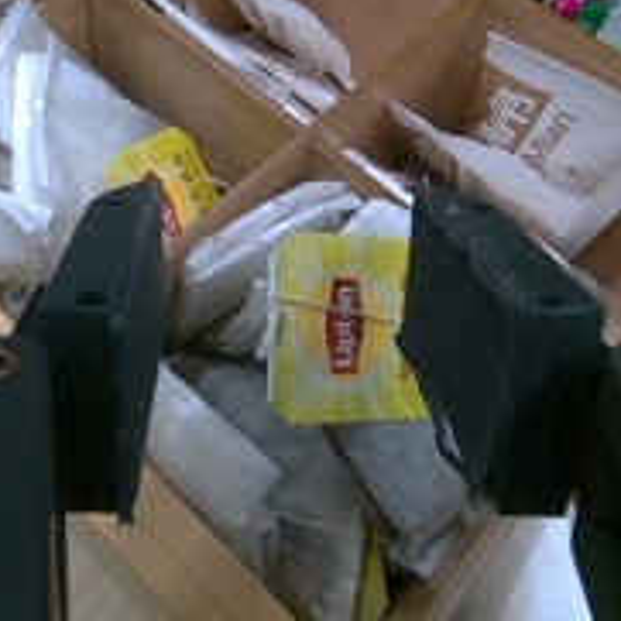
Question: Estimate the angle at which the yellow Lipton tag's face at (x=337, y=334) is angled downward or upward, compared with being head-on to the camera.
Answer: 5° down

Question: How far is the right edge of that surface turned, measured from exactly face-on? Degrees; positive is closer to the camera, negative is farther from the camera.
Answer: -31

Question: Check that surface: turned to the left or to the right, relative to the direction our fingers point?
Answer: Right

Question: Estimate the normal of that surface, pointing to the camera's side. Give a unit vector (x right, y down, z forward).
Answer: (0.48, 0.04, -0.88)

